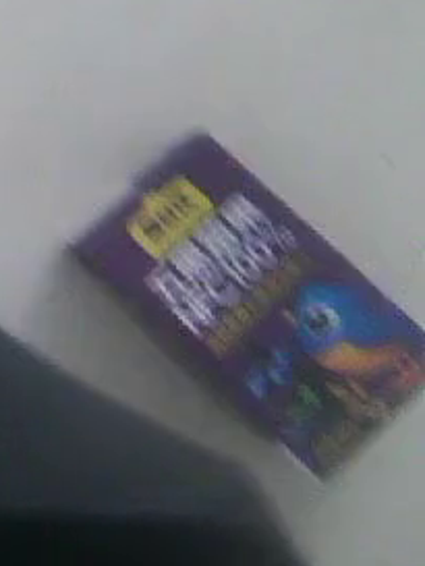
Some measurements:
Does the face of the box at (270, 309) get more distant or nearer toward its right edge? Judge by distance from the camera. More distant.
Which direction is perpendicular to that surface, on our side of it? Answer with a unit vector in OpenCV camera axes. x=0.27, y=0.02, z=-0.96
